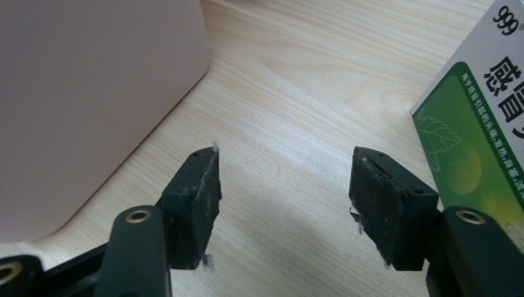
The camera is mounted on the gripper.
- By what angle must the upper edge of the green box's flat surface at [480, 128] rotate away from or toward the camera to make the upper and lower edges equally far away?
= turn it away from the camera by 1 deg
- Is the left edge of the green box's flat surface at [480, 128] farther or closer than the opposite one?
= farther
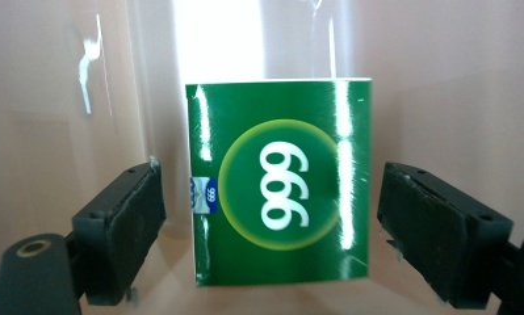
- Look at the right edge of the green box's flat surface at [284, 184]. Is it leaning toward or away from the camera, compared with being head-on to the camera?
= away
